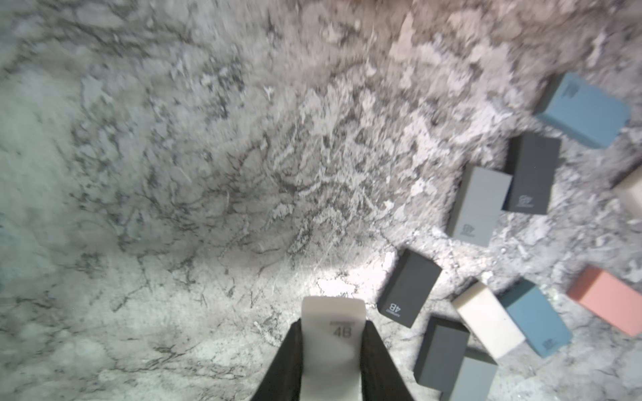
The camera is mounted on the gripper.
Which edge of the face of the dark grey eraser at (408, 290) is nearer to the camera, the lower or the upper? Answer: the upper edge
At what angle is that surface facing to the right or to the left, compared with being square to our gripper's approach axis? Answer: 2 degrees to the left
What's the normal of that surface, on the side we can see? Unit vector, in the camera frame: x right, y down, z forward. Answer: (-0.07, 0.10, -0.99)
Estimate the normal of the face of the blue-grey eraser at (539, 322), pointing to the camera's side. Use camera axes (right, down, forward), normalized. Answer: (-0.07, 0.10, -0.99)
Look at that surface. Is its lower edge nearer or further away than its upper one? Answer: further away
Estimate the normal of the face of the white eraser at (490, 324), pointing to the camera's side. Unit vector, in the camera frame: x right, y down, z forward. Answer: (-0.07, 0.10, -0.99)
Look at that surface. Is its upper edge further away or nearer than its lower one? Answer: nearer
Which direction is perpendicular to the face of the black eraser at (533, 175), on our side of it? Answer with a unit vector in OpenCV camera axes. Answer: (-0.03, 0.11, -0.99)
